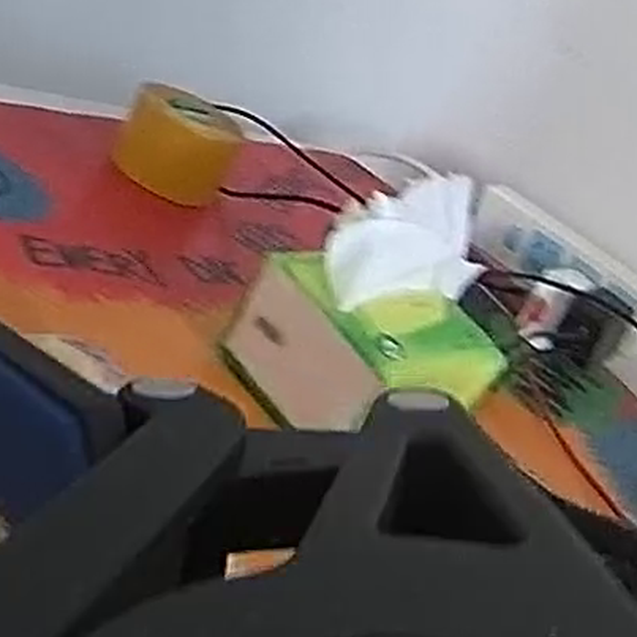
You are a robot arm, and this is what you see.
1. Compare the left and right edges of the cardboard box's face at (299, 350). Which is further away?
Left
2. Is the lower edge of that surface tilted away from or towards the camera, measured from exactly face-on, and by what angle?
3° away
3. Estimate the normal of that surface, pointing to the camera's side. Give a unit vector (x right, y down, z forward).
[-0.58, 0.03, -0.81]
